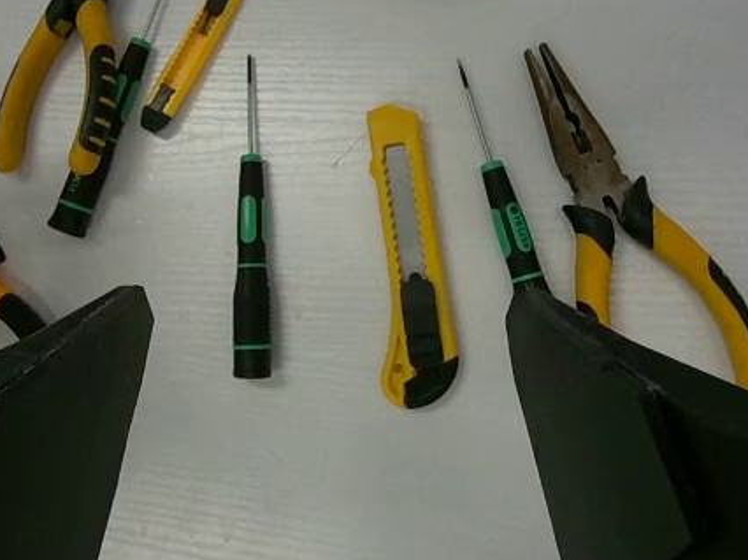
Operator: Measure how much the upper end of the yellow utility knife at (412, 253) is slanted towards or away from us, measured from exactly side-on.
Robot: away from us by 6°
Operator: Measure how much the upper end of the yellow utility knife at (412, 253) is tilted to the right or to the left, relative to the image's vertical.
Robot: to the left by 7°
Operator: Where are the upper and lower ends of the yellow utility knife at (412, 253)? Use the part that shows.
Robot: (394, 104) and (431, 406)
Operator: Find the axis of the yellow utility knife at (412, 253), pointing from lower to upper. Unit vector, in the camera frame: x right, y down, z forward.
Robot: x=-0.11, y=-0.99, z=0.06
